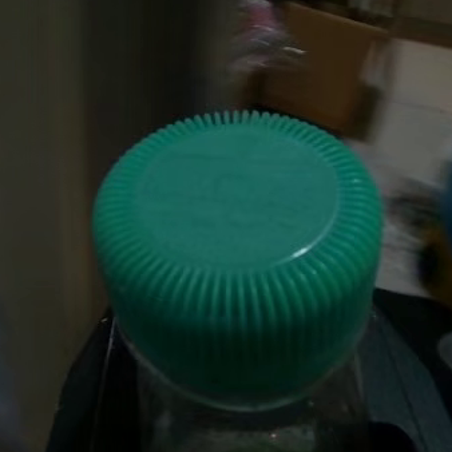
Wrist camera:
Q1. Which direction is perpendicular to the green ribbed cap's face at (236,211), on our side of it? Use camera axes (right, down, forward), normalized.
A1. [-0.01, -0.61, -0.79]

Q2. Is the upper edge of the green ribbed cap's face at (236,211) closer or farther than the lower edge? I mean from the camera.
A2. farther

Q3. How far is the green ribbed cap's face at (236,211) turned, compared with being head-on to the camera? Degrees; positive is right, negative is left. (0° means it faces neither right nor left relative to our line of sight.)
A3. 0

